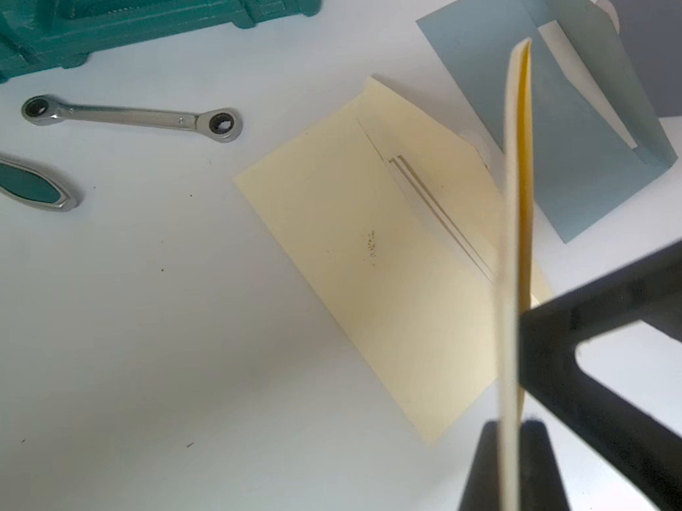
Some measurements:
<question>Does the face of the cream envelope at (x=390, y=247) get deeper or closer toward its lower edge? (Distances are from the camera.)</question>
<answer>Closer.</answer>
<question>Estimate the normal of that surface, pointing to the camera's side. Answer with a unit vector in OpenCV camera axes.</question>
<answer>[-0.22, -0.22, -0.95]</answer>
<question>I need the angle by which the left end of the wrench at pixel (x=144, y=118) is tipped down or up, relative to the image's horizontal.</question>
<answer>Up by 5 deg.</answer>
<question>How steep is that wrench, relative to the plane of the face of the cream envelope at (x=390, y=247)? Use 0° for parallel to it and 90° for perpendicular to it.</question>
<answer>1 deg.</answer>
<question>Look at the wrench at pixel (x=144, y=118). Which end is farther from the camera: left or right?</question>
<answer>The left end.</answer>
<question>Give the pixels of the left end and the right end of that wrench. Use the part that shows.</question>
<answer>(x=21, y=108) and (x=241, y=126)</answer>
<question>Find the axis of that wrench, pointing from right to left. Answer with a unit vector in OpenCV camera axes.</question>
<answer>[-0.97, -0.07, 0.23]</answer>
